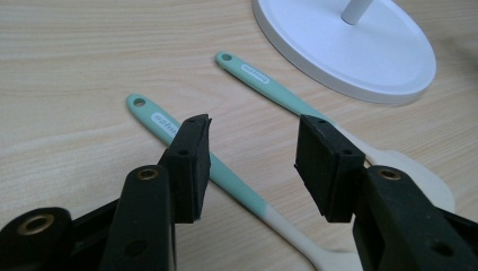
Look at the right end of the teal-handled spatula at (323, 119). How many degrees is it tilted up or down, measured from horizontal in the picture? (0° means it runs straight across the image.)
31 degrees down
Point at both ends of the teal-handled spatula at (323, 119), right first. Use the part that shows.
(463, 201) and (215, 56)
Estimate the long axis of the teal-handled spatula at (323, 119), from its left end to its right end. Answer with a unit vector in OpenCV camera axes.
[0.86, 0.50, 0.02]
